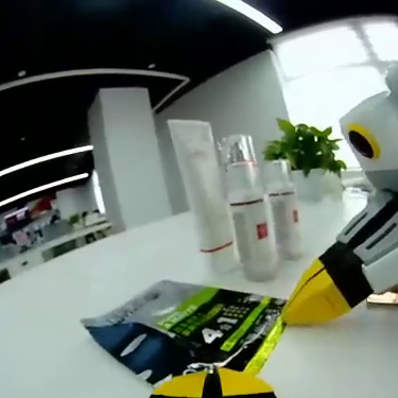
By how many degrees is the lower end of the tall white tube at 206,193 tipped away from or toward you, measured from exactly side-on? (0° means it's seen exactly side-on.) 4° toward me
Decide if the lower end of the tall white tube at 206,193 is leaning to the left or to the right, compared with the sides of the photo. to the right
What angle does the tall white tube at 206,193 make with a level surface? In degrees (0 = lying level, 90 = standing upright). 84°
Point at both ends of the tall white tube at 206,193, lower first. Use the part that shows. 227,272 and 184,115
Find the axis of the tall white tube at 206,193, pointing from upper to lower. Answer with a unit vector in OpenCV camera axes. [0.26, 0.96, -0.04]
